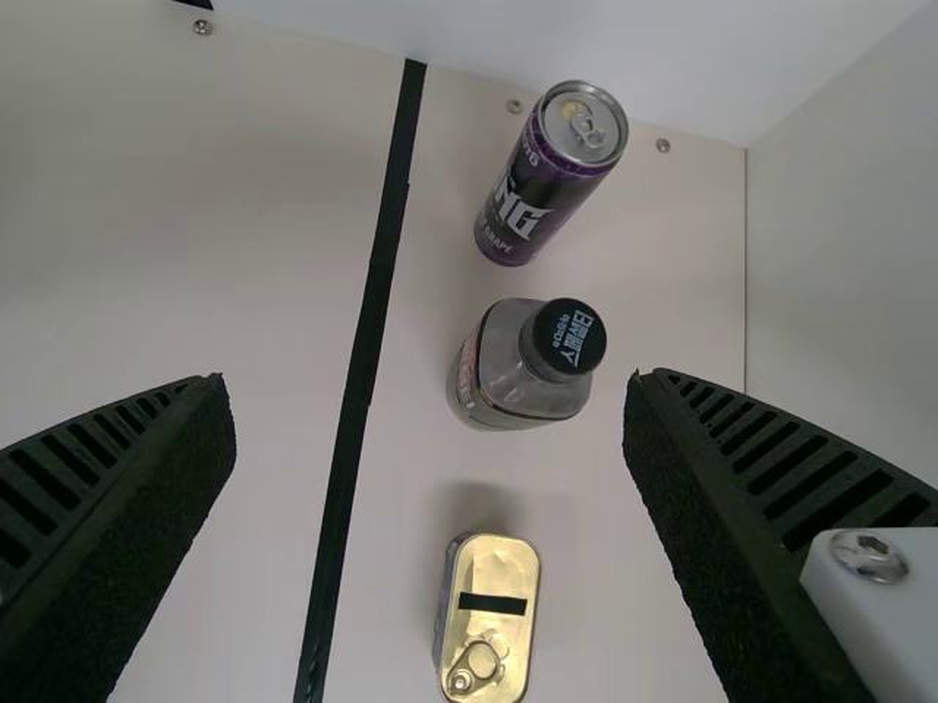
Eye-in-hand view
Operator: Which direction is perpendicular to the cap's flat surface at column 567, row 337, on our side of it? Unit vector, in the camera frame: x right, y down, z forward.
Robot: (0.21, -0.23, -0.95)
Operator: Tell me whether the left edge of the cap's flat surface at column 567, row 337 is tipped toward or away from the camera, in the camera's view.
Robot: toward
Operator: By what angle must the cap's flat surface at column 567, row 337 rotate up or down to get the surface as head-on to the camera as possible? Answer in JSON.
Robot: {"turn": "down", "degrees": 16}
